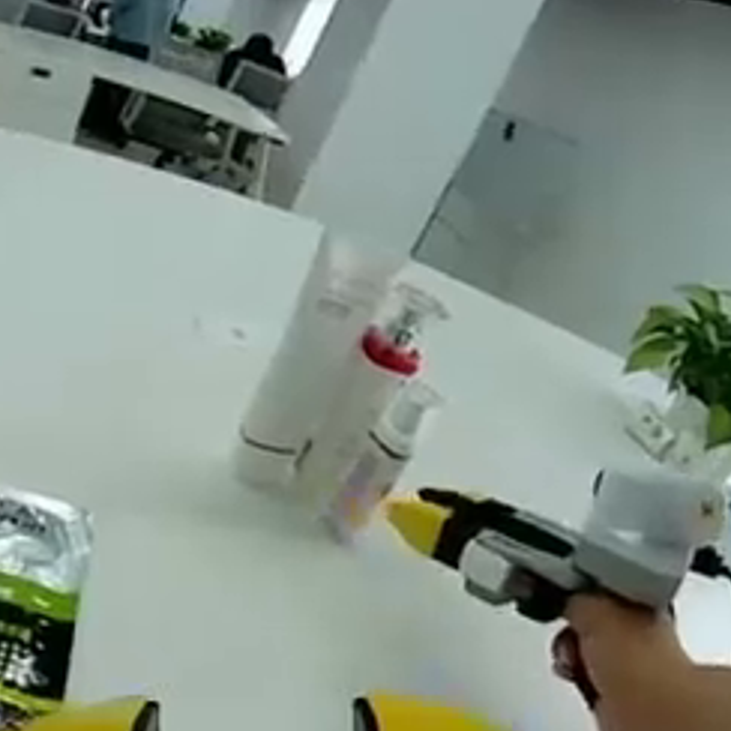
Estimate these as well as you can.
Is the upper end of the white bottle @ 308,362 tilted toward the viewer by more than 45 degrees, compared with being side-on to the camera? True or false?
False.
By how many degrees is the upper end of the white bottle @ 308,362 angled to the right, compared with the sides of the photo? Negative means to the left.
25
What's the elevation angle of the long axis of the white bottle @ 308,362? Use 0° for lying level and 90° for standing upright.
86 degrees.
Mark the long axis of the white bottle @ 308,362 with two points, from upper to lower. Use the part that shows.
365,240 and 250,483
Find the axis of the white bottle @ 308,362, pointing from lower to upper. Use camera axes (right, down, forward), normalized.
x=0.44, y=-0.84, z=-0.31
